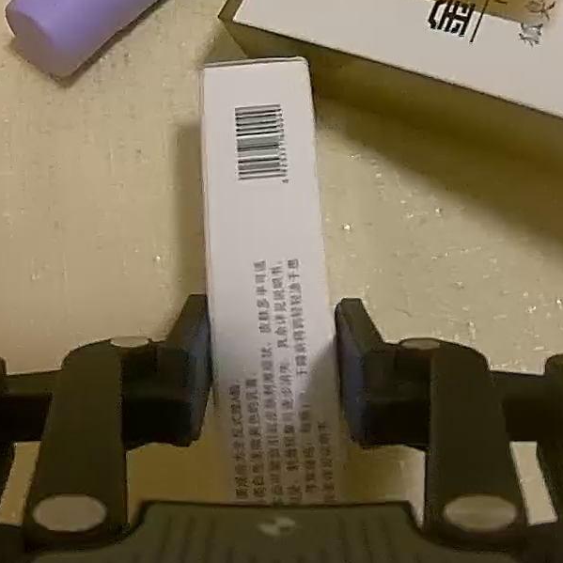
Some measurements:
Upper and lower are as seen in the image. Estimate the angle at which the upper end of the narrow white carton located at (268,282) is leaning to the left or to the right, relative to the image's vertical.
4 degrees to the left.
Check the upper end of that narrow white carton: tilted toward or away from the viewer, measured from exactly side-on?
Away from the viewer.
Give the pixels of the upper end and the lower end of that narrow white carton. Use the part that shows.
(253,59) and (283,504)
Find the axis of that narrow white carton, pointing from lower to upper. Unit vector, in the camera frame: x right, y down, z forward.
(-0.07, -0.98, 0.16)
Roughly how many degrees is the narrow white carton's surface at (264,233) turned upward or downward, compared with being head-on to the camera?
14 degrees upward.
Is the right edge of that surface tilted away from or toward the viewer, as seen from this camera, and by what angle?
3 degrees toward the viewer.
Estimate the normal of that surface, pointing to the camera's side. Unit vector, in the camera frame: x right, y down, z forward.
(-0.02, -0.18, -0.98)
